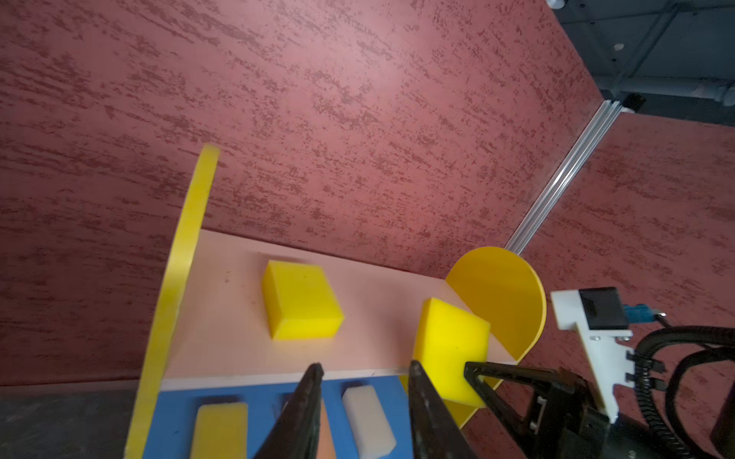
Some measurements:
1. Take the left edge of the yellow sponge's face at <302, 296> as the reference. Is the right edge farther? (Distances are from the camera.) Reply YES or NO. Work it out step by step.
Normal (right, down, forward): [0.46, -0.82, -0.34]
Result: YES
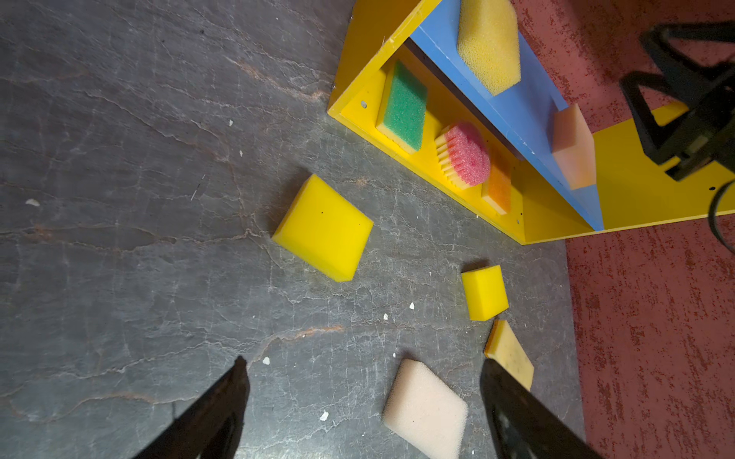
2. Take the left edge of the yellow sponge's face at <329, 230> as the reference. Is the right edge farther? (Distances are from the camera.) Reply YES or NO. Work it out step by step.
Normal (right, down, forward): [0.58, -0.19, -0.79]
Result: YES
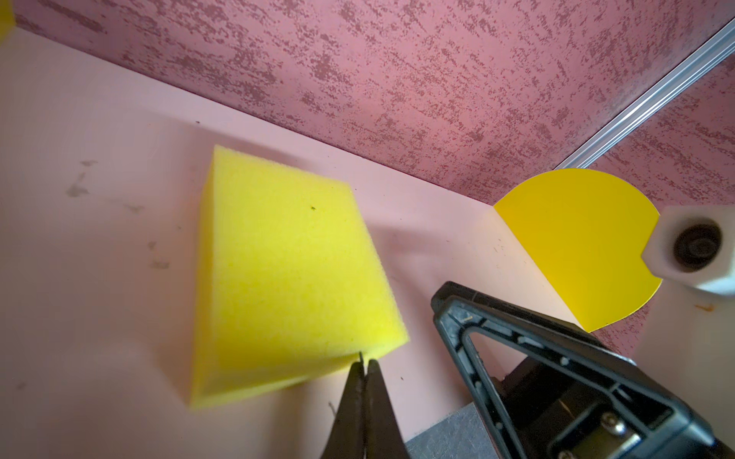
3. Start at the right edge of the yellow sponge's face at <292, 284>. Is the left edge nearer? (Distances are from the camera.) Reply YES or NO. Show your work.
Normal (right, down, forward): [0.56, -0.57, -0.60]
Result: YES
